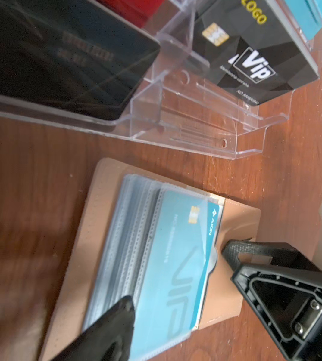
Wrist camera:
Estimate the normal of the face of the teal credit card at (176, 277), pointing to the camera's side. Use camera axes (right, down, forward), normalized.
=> [0.49, 0.10, -0.86]
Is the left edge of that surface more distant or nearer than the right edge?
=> nearer
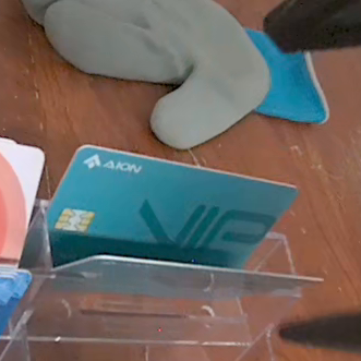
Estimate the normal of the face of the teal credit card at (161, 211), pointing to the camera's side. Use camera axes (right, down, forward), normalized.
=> [0.50, 0.42, -0.75]
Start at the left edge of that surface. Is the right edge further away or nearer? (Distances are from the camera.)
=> further away
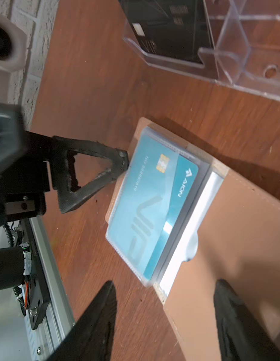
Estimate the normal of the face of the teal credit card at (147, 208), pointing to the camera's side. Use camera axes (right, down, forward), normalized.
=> [-0.74, -0.02, -0.67]
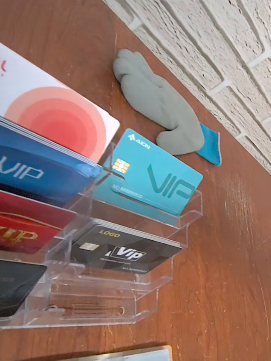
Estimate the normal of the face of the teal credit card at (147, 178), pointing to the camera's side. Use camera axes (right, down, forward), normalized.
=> [0.41, 0.43, -0.81]
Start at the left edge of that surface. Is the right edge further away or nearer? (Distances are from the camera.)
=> further away
